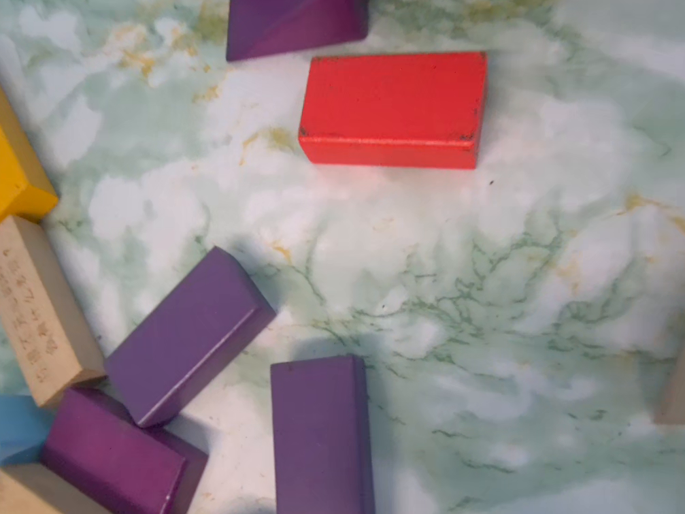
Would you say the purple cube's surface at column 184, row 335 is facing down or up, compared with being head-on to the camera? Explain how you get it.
Normal (right, down, forward): [-0.26, -0.31, -0.91]
Result: up
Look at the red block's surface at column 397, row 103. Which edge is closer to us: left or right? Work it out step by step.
Normal (right, down, forward): [-0.28, -0.30, -0.91]
Result: right
